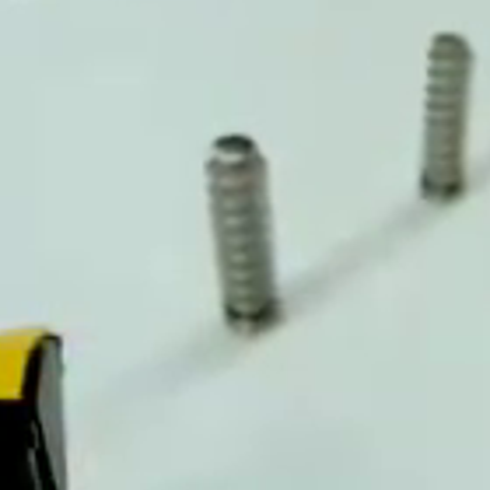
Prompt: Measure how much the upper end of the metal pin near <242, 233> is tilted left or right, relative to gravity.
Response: 0 degrees

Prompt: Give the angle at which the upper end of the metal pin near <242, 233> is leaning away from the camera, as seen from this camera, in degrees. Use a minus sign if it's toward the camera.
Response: -40

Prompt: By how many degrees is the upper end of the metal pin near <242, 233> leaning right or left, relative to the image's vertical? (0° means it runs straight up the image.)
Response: left by 7 degrees

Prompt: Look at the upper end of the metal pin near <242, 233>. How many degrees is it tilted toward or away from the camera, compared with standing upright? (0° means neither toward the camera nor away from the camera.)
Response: toward the camera by 1 degree

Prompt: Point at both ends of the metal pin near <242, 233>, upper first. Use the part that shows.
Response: <232, 134> and <254, 331>

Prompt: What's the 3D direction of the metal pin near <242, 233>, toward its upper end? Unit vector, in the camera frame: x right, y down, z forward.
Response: [-0.08, -0.76, -0.65]

